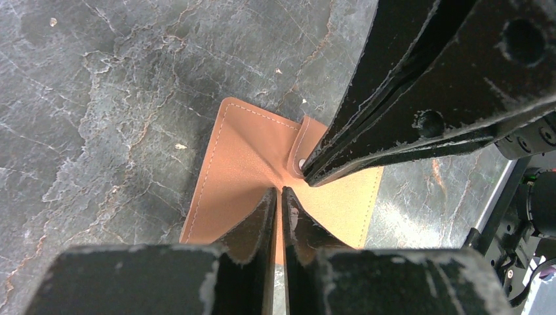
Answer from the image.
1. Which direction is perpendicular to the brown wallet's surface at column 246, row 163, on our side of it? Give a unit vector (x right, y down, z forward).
(0.31, -0.08, -0.95)
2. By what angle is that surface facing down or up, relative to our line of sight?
3° up
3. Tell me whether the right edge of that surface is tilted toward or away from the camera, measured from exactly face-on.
away from the camera
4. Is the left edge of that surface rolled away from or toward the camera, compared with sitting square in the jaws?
toward the camera
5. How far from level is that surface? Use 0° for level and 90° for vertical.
8°
